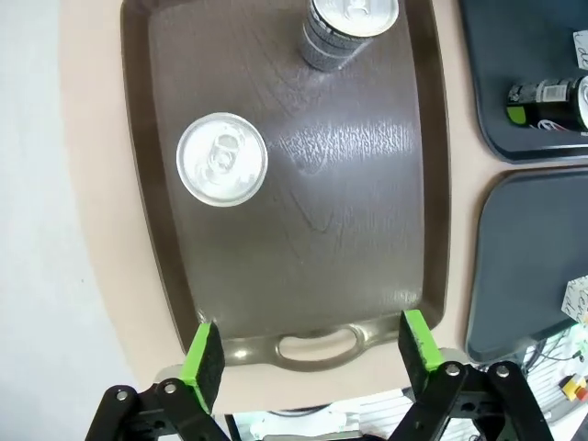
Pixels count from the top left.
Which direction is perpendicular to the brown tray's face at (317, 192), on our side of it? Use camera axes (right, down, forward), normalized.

[0.08, 0.27, -0.96]

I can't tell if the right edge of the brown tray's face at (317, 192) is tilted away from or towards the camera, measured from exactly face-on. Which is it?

away

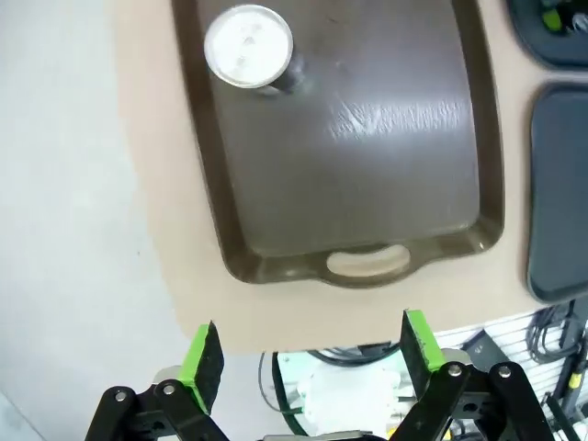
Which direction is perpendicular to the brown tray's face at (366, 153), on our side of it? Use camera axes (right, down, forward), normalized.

[-0.10, 0.30, -0.95]

